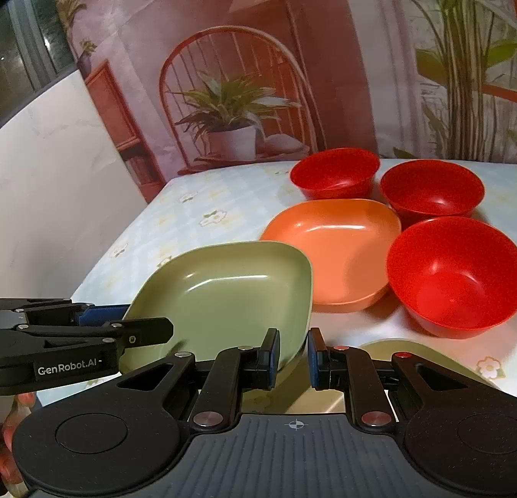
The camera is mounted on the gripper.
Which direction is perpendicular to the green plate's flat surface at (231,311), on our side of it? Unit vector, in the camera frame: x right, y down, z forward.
x=-0.28, y=-0.71, z=-0.65

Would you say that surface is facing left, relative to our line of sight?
yep

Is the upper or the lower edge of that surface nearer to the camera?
the lower edge

